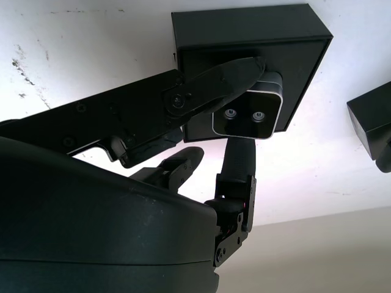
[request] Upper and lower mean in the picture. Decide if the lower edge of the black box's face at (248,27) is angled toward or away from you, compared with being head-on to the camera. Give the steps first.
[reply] Normal (right, down, forward): [-0.01, -0.55, -0.84]
Result: toward
